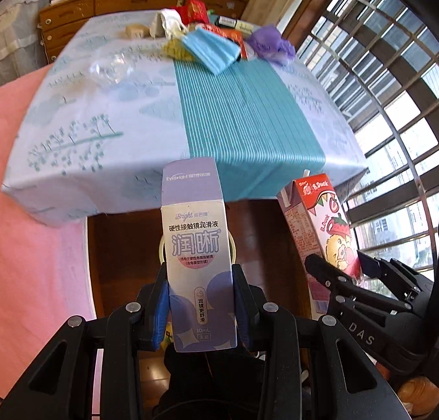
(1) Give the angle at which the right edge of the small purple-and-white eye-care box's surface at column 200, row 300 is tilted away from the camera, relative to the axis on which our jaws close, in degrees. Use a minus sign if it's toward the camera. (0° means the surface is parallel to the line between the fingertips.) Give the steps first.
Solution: Normal (right, down, forward): [0.08, -0.17, -0.98]
Line between the fingertips: [0.99, 0.01, 0.11]
Result: -2
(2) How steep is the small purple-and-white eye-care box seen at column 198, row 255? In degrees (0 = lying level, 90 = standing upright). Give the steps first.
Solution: Ends: upper column 191, row 158; lower column 205, row 352
Axis, lower to upper (right, down, forward): [-0.10, -0.96, 0.25]
Up: [0.30, -0.31, -0.90]
Result: 3 degrees
